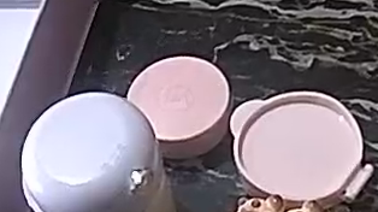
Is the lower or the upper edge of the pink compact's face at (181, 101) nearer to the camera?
lower
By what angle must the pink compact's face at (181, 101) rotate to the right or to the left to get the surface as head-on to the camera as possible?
turn it 10 degrees right
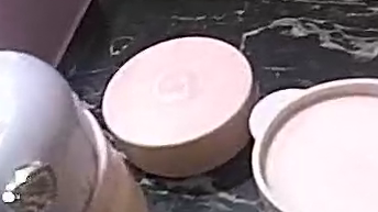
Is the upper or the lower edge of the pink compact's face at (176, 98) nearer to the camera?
lower
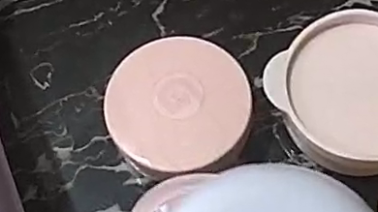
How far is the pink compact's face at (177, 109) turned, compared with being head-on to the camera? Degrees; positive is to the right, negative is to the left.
-5
